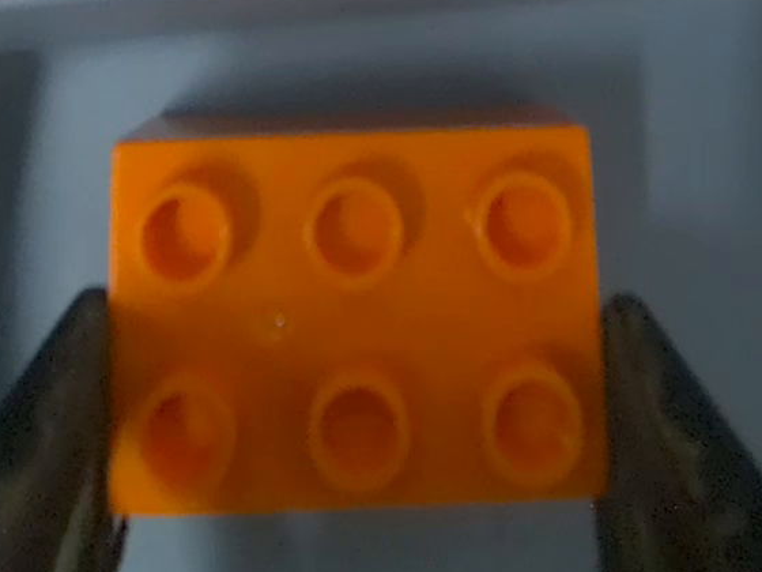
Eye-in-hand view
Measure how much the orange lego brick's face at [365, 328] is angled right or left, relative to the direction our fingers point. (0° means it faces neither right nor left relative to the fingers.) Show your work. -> Normal (right, down, forward): (0.03, 0.30, -0.95)
Fingers: (-0.02, -0.79, 0.62)
Result: 0 degrees
